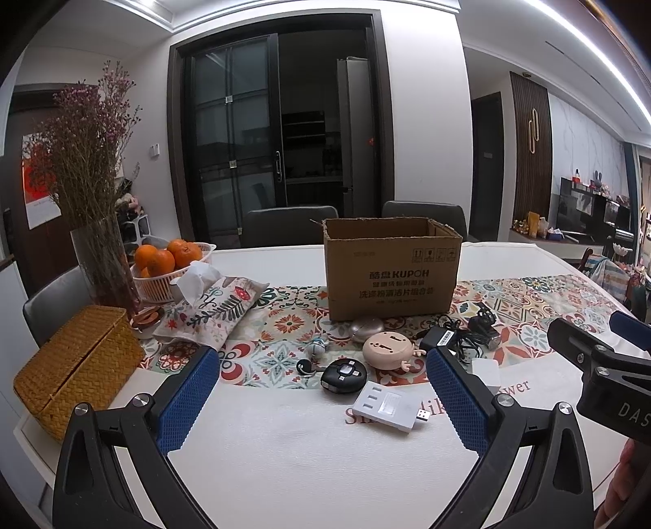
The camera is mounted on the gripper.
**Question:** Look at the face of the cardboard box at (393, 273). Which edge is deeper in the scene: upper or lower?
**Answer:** the lower edge

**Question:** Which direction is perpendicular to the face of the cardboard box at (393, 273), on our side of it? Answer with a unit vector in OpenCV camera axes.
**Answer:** (0.03, 0.40, -0.92)

